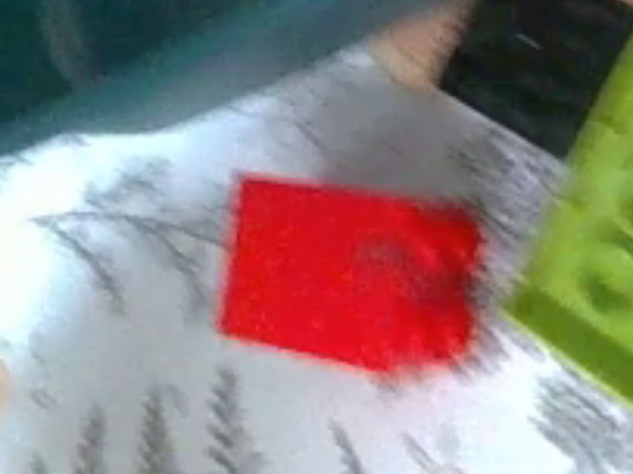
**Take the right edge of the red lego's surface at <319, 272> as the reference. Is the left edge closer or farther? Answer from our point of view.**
Farther

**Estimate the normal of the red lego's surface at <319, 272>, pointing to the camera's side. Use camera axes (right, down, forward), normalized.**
(-0.49, 0.00, -0.87)

